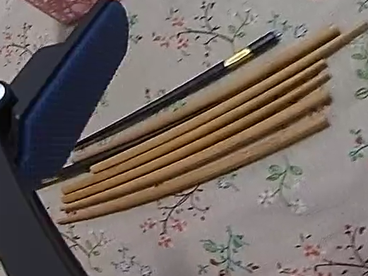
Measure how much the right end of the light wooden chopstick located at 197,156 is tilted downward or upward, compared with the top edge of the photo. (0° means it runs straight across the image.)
Upward by 22°
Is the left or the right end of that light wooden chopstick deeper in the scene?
The left end
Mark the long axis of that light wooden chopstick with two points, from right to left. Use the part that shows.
329,93 and 60,203
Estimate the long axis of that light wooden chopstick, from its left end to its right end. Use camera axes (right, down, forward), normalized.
(0.82, -0.40, -0.41)
